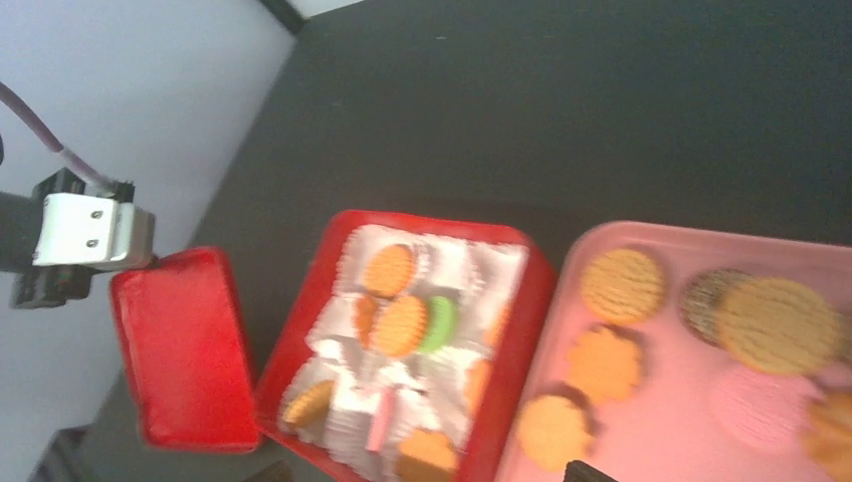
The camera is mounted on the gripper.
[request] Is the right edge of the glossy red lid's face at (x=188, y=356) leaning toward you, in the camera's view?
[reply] yep
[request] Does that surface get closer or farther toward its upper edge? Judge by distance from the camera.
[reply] closer
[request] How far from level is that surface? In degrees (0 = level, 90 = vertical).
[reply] 33 deg
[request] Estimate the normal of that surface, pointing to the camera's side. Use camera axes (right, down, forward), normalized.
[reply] x=-0.37, y=0.10, z=-0.92
